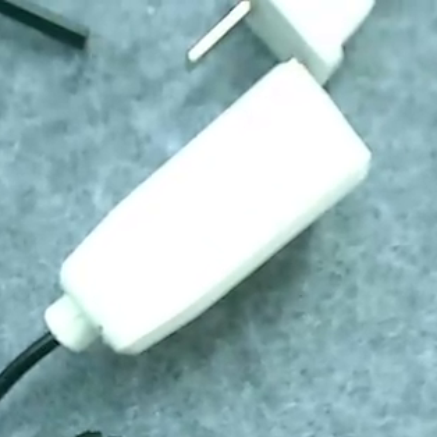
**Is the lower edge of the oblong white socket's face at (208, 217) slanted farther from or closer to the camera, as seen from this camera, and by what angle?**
Closer by 7 degrees

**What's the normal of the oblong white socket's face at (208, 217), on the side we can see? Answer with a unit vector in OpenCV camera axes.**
x=-0.02, y=-0.13, z=-0.99

